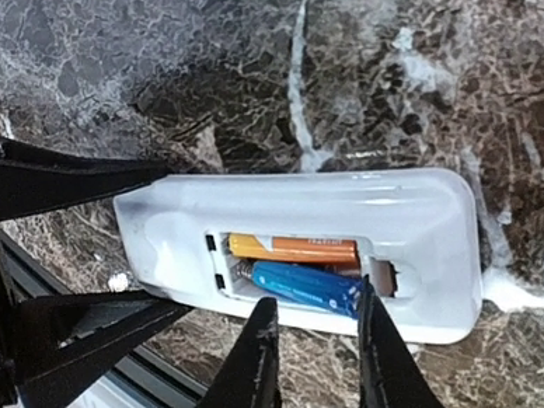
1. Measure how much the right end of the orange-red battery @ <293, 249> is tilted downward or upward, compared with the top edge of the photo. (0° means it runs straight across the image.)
4° downward
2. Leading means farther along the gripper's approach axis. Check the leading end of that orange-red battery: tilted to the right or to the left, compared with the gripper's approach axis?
to the left
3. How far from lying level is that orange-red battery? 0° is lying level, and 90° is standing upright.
1°
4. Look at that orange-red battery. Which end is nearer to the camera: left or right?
the right end
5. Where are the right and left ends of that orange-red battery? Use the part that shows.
<358, 253> and <228, 244>
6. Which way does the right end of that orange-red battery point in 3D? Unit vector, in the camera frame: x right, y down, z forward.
[0.81, 0.01, -0.59]
